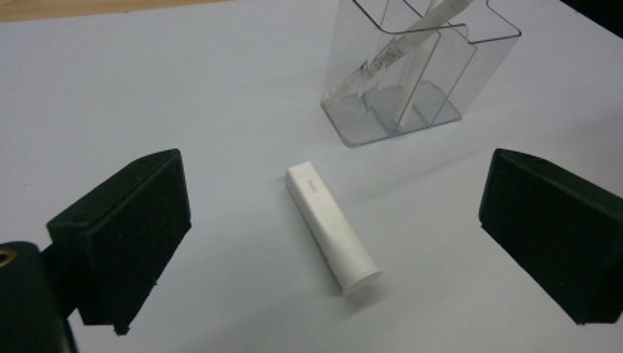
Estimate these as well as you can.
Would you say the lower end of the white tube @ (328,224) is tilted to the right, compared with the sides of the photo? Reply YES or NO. YES
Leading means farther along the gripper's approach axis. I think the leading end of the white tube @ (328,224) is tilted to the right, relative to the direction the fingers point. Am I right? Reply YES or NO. NO
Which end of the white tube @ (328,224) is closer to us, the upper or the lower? the lower end
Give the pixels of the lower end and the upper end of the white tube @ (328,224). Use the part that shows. (364,286) and (294,166)
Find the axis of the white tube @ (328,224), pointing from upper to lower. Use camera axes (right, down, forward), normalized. (0.45, 0.73, -0.52)
